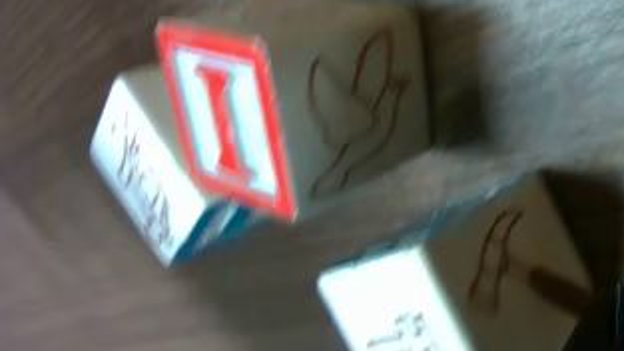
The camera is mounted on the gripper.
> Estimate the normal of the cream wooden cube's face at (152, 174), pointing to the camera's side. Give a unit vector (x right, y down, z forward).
(-0.78, 0.36, -0.51)
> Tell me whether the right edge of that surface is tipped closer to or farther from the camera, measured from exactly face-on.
Closer to the camera.
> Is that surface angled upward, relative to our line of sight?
Nope.
